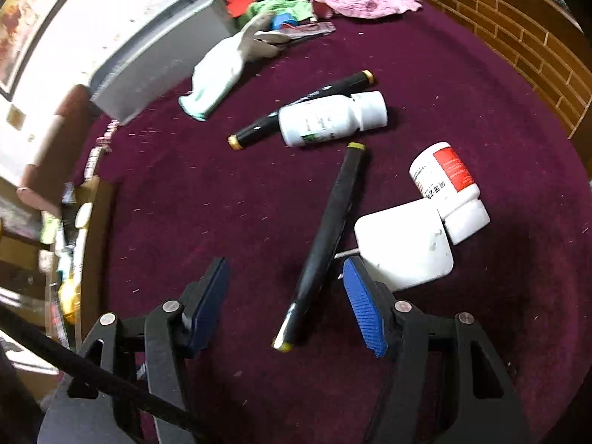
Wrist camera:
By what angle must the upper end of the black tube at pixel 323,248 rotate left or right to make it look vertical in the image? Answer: turn it left by 20 deg
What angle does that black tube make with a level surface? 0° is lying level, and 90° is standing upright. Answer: 0 deg
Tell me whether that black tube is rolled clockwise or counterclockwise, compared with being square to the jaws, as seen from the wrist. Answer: clockwise
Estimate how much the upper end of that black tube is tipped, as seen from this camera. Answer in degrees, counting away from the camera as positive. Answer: 10
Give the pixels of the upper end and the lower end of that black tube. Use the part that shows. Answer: 356,142 and 281,351
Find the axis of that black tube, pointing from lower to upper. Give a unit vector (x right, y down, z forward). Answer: x=0.35, y=-0.91, z=0.20
